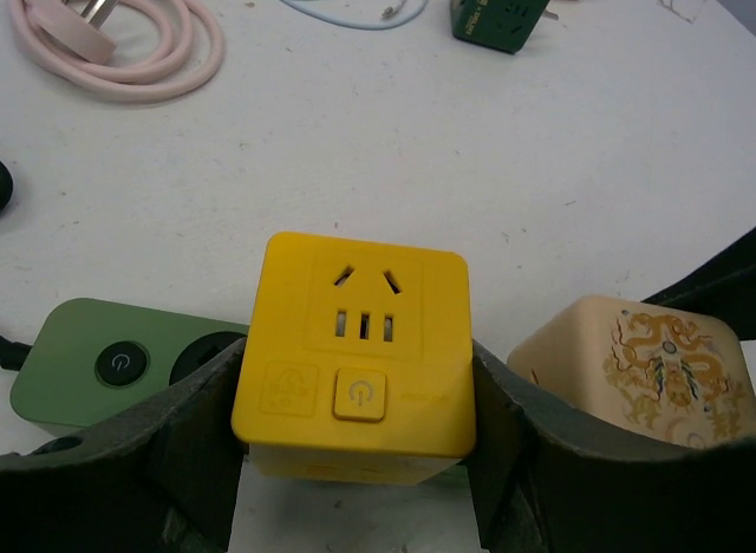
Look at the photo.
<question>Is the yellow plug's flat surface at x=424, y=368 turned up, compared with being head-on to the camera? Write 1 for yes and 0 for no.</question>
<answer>1</answer>
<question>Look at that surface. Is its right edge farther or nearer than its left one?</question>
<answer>farther</answer>
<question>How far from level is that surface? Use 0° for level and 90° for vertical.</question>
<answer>5°</answer>
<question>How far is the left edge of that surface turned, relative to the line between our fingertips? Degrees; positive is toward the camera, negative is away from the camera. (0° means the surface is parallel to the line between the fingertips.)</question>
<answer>9</answer>
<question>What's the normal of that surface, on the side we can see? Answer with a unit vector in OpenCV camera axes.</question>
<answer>x=0.16, y=-0.44, z=-0.88</answer>
